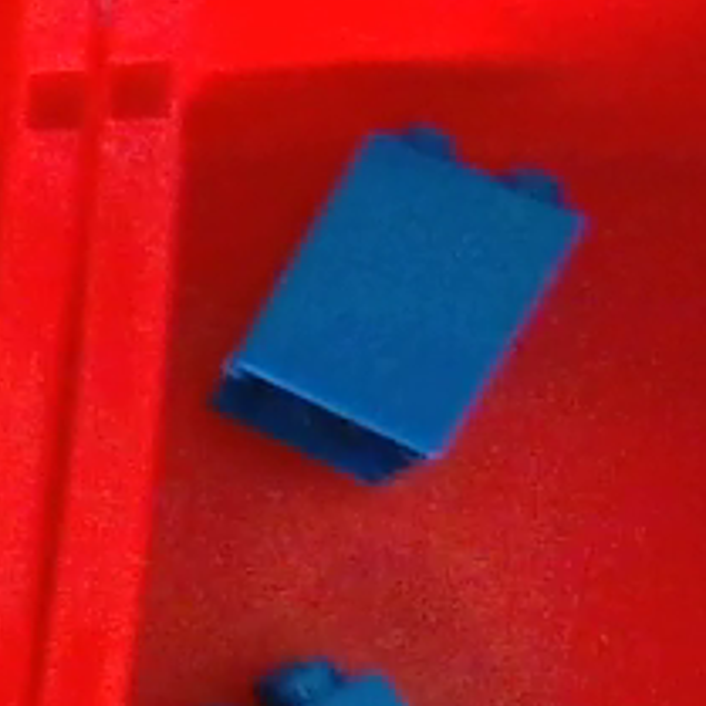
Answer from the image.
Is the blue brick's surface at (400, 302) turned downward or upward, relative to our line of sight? up
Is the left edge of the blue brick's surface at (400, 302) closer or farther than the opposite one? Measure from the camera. closer
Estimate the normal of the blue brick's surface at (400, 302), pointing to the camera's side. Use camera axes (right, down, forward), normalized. [0.21, -0.23, -0.95]
